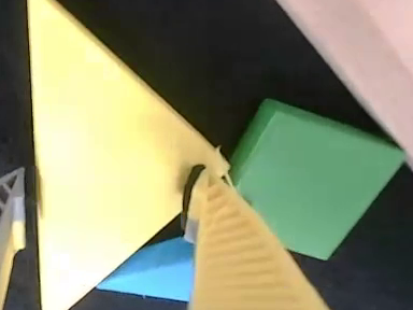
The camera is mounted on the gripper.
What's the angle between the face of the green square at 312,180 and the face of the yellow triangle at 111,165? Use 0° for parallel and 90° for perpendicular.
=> 8°.
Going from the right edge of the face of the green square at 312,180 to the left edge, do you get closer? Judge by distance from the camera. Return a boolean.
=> True
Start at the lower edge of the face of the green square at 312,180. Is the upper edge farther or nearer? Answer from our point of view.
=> Nearer.
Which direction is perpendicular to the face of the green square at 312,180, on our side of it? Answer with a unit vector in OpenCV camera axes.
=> x=0.27, y=0.52, z=-0.81
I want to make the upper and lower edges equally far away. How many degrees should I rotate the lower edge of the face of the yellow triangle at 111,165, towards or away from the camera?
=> Turn it towards the camera by 25°.
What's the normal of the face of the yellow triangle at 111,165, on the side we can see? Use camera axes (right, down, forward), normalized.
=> x=0.27, y=0.39, z=-0.88
